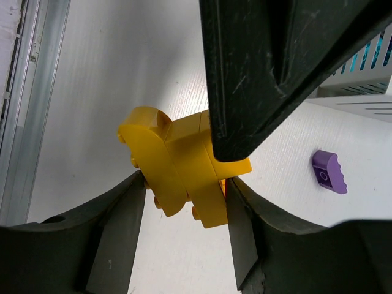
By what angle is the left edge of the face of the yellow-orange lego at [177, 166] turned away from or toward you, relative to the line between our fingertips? Away by 4 degrees
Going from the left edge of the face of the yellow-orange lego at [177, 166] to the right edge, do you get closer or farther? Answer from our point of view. Closer
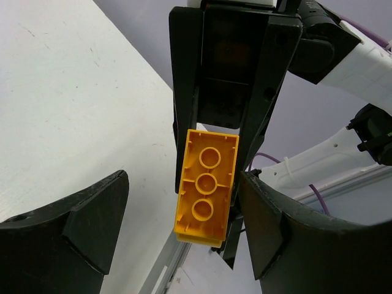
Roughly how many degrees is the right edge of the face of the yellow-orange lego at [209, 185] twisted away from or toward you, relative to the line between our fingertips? Toward by 8 degrees
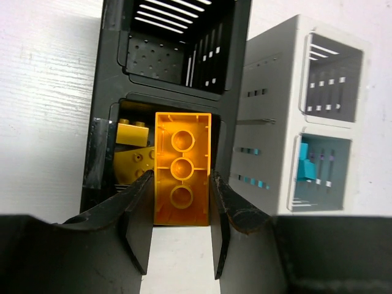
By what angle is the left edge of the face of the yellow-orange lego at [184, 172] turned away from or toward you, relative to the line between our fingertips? 0 degrees
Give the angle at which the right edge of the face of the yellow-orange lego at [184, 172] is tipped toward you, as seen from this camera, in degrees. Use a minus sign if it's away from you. 3
